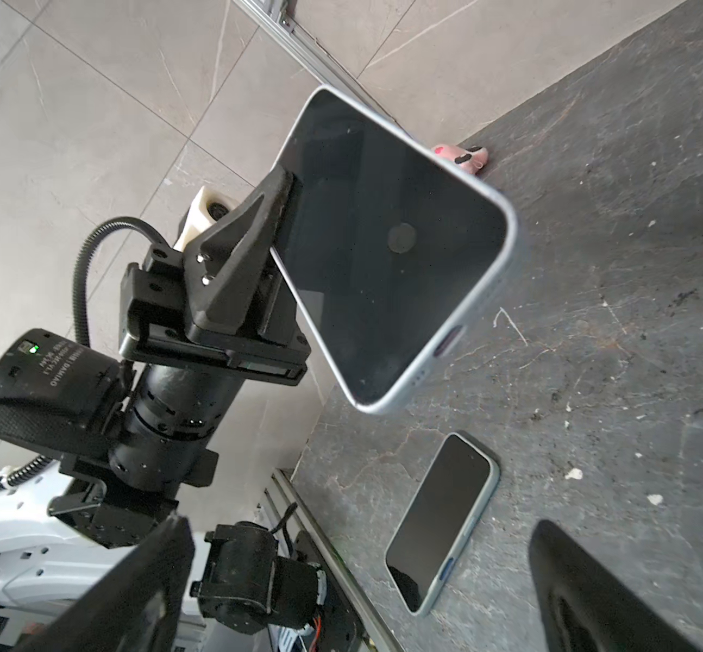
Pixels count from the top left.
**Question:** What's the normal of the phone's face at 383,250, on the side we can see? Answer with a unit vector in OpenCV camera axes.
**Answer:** [-0.73, -0.23, -0.65]

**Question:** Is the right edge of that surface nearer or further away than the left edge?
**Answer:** Nearer

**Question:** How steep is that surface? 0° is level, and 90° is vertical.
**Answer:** 22 deg

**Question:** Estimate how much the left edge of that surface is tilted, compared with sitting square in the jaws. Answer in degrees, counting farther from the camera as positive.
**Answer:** 46

